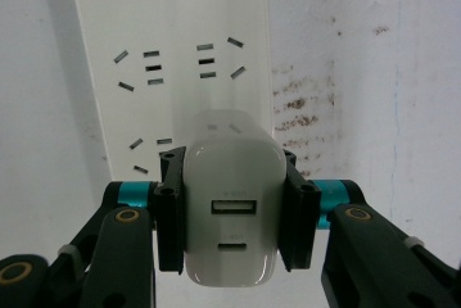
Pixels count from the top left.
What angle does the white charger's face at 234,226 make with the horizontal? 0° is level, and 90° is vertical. 2°
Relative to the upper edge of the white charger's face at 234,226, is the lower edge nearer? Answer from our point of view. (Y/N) N
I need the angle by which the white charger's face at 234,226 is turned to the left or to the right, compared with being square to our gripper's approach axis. to the right by 1°
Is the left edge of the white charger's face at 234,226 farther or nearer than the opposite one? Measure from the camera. nearer
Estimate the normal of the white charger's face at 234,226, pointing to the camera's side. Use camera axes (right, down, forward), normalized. (0.13, 0.27, -0.95)
